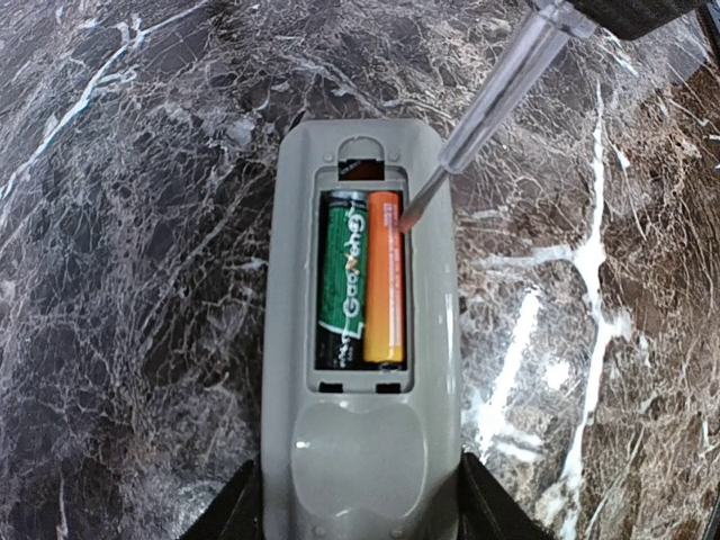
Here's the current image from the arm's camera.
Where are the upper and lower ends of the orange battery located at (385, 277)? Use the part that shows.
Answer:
(383, 192) and (385, 362)
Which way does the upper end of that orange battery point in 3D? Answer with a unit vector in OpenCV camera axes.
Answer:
(0.00, -0.96, 0.28)
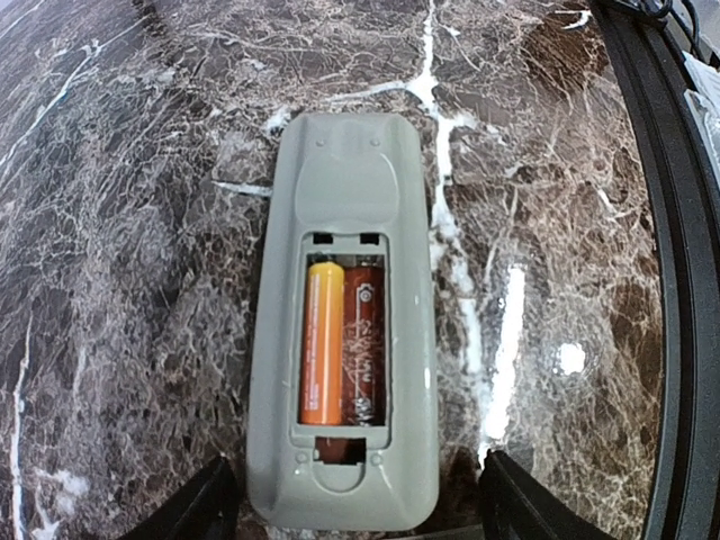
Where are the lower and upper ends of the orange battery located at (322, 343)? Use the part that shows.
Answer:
(320, 424) and (325, 262)
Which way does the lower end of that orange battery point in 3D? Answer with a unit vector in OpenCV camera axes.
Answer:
(0.00, 0.91, -0.41)
